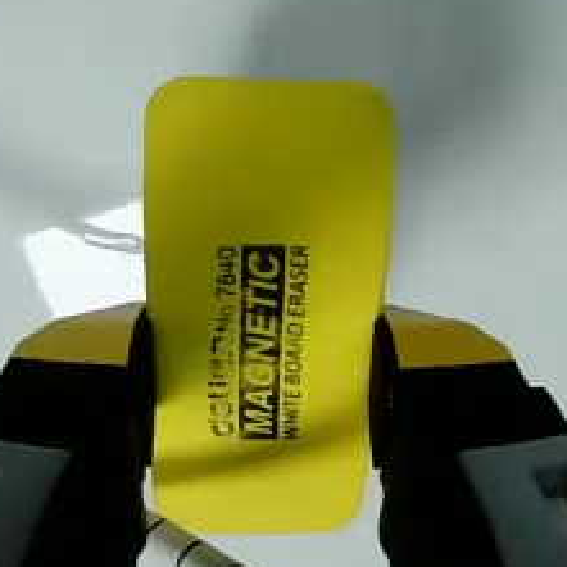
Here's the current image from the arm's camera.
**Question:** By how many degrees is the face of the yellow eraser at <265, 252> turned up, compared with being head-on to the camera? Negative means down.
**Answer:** -11

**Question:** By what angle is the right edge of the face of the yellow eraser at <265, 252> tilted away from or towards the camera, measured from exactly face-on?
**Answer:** away by 5 degrees

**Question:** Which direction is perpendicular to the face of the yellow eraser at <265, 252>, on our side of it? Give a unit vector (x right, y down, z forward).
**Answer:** x=0.12, y=0.25, z=-0.96

